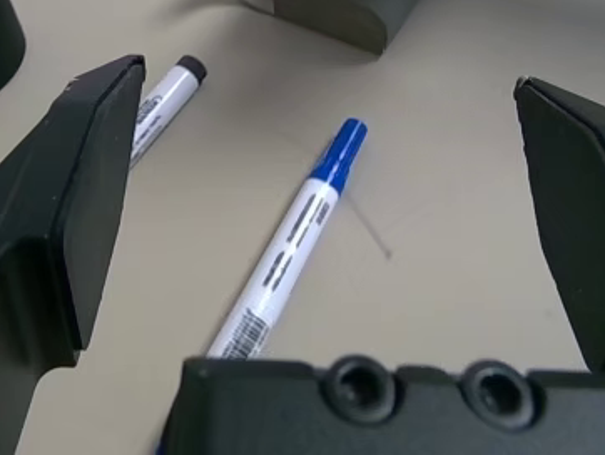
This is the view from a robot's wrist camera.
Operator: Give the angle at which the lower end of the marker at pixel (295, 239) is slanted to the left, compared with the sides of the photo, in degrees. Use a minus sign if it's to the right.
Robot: 28
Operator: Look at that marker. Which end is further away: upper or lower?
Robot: Upper.
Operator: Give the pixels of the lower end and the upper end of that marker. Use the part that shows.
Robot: (226, 368) and (358, 120)
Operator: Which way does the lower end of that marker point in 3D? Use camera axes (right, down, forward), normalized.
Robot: x=-0.43, y=0.79, z=-0.43
